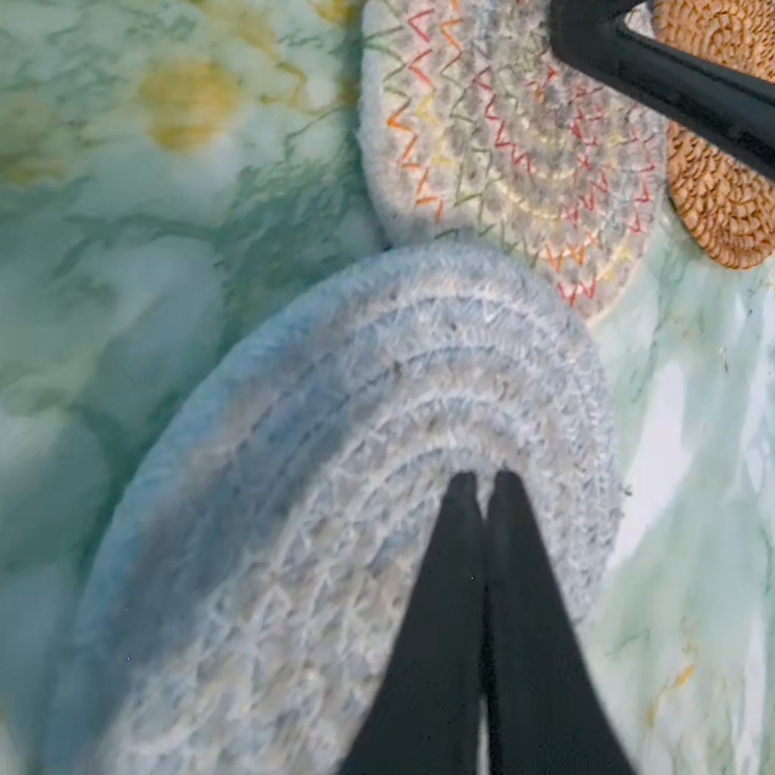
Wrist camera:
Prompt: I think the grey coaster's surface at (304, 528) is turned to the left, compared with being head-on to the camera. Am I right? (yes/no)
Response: no

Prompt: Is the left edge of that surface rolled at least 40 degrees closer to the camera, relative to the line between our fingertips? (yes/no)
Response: yes

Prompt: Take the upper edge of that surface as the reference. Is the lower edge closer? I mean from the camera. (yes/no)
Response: no

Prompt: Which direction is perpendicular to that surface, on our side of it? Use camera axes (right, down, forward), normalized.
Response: [0.66, 0.19, -0.72]

